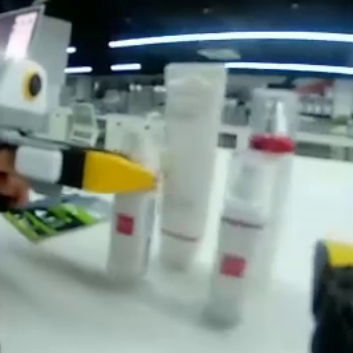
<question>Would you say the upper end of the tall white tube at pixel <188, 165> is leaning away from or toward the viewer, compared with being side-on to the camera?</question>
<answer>Toward the viewer</answer>
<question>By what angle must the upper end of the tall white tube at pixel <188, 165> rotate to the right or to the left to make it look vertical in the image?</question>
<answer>Turn it to the left by 6 deg</answer>
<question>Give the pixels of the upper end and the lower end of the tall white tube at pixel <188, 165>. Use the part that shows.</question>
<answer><197, 62> and <176, 268></answer>
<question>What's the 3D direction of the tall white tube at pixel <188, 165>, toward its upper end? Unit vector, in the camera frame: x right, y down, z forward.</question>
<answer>(0.09, -0.98, -0.19)</answer>
